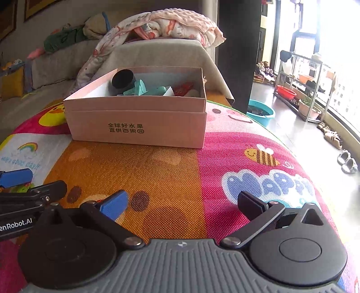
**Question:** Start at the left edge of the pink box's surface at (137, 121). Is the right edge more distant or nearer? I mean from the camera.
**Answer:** Nearer.

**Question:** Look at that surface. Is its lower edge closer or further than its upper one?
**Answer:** Further.

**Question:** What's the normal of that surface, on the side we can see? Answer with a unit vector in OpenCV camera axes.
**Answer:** (-0.09, 0.57, -0.82)

